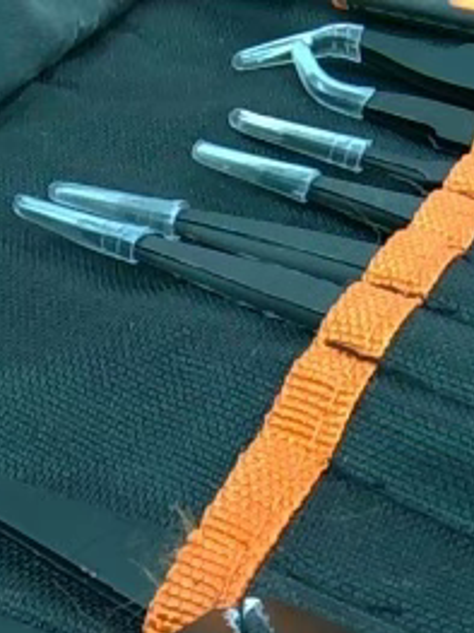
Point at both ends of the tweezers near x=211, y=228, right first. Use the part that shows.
x=371, y=268 and x=49, y=189
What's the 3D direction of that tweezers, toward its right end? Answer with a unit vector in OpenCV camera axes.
[0.91, 0.25, -0.32]
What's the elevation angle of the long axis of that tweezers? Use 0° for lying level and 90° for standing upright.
2°.
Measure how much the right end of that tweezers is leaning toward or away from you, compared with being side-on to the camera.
Toward by 22°.
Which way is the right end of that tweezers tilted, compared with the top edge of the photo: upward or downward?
Down.
